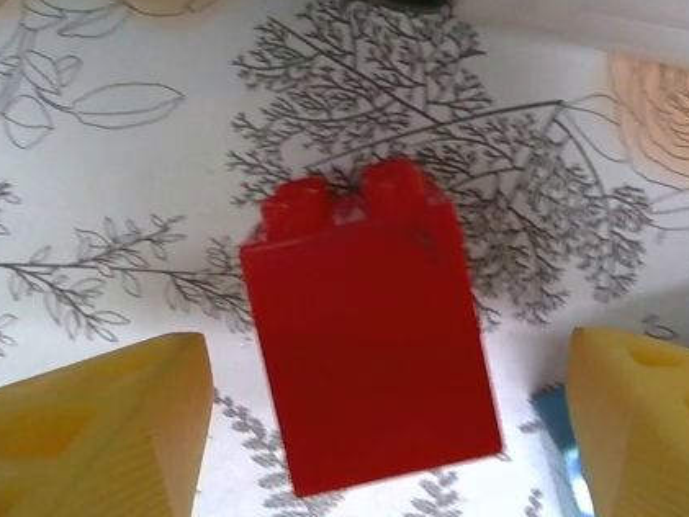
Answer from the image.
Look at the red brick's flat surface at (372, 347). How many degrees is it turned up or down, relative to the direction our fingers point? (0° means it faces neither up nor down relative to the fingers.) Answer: 23 degrees up.
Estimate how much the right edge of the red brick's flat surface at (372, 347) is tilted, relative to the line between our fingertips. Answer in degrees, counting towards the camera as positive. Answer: -2
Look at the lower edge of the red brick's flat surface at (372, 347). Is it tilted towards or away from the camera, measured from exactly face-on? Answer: Away.
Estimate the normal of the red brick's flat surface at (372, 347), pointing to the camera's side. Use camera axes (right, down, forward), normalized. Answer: (-0.03, 0.25, -0.97)
